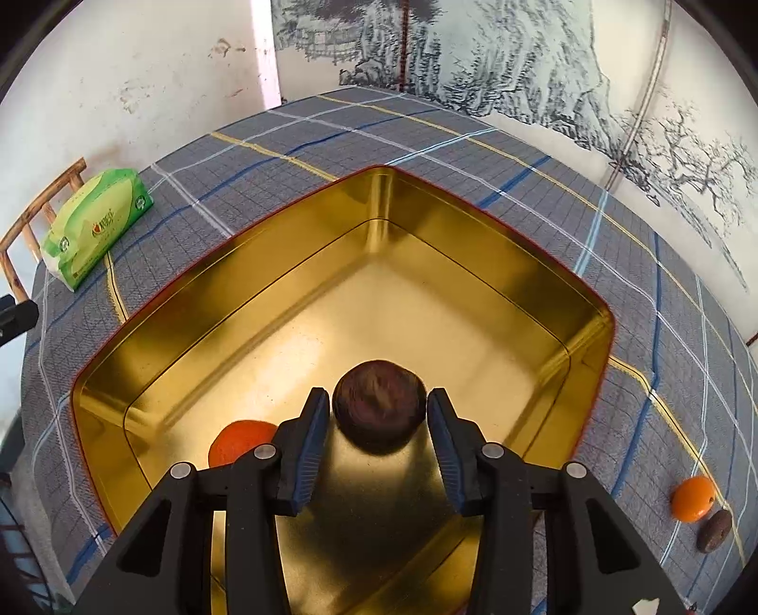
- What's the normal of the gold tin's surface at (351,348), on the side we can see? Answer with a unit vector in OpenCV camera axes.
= [0.05, -0.56, -0.83]
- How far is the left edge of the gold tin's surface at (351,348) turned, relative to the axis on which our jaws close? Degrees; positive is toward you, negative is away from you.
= 2
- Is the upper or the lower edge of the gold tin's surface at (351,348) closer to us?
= lower
